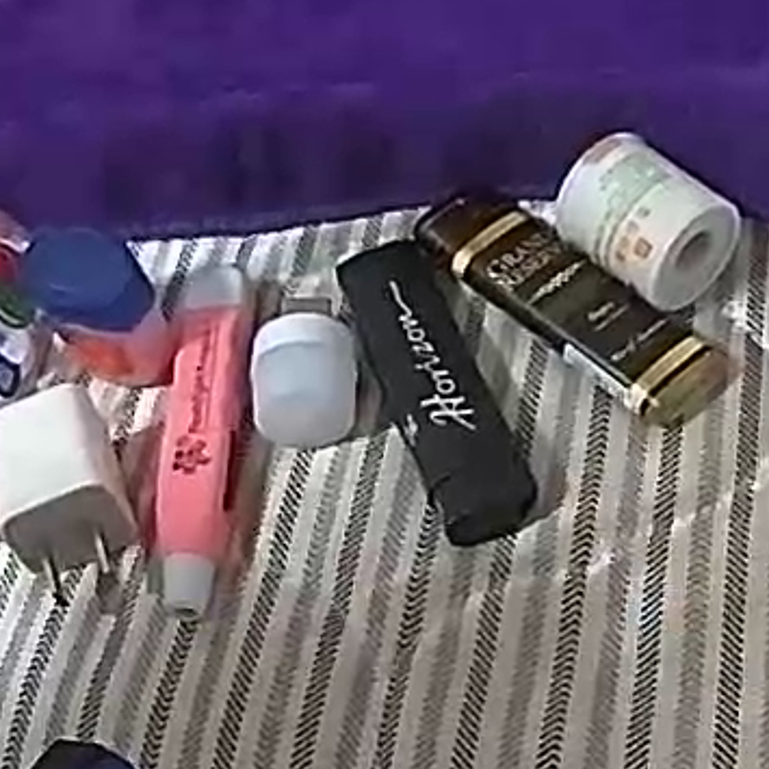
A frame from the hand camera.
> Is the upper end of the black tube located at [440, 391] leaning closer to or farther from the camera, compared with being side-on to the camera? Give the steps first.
Ends: upper [379, 243]; lower [503, 539]
Axis, lower to upper (right, down, forward): [-0.28, -0.73, 0.63]
Result: farther
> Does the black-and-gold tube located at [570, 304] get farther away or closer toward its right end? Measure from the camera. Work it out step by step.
Ends: right [710, 403]; left [430, 204]
Axis, left to right (right, down, forward): [0.65, 0.53, -0.54]
Result: closer
